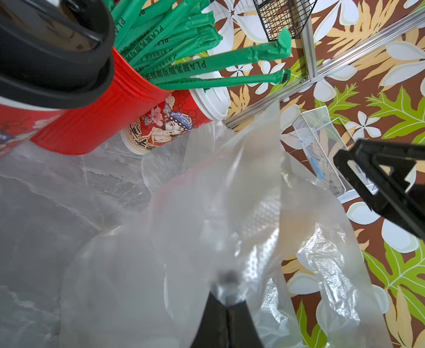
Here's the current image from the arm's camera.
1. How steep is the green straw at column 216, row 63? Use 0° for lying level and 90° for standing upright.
63°
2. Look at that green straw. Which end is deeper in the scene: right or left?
Left
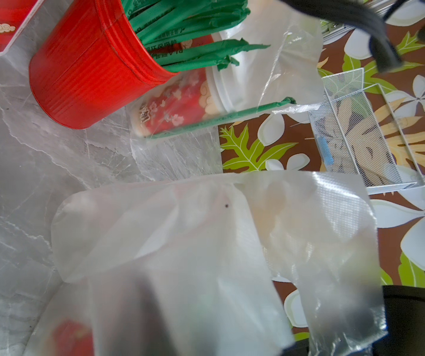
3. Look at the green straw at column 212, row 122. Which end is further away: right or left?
Left
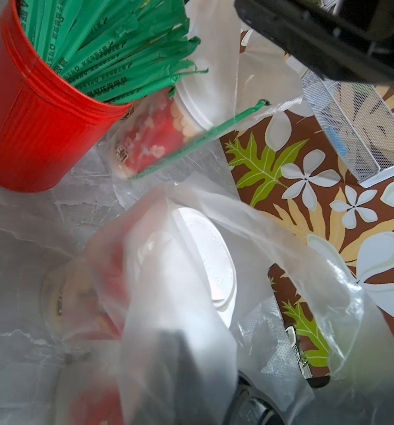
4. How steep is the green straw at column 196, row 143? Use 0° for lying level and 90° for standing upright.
83°
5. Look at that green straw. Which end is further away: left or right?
Left
